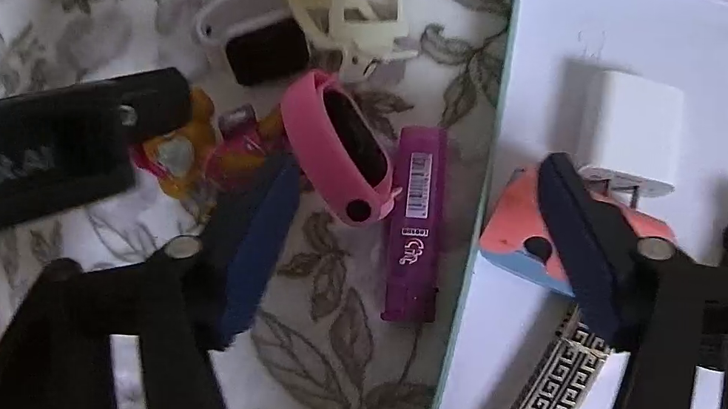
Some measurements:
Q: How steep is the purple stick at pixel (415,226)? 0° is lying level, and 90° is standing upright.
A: 1°.
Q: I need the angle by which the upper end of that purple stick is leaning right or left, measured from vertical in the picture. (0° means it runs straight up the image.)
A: Right by 5°.
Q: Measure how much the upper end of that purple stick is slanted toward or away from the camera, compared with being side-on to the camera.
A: Away by 7°.
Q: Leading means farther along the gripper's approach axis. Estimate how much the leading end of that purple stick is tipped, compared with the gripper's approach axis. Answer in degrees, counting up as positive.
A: 45
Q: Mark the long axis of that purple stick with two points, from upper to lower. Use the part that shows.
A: (423,126) and (406,324)
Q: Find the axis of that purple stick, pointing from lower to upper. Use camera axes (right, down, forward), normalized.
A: [0.12, -0.98, 0.14]
